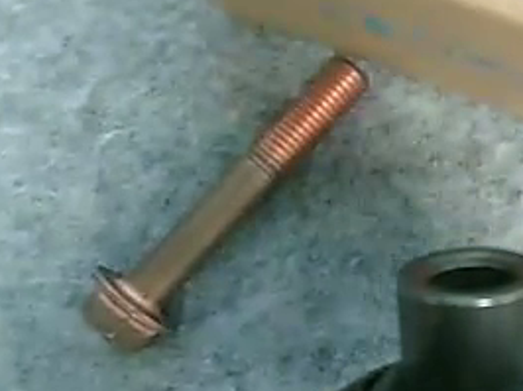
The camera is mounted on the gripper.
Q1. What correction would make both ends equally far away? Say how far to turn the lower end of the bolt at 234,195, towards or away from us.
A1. turn it towards us by 1 deg

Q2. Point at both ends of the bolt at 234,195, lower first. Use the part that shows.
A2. 100,335 and 357,66

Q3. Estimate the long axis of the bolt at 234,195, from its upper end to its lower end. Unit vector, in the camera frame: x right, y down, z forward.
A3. [-0.67, 0.74, 0.00]

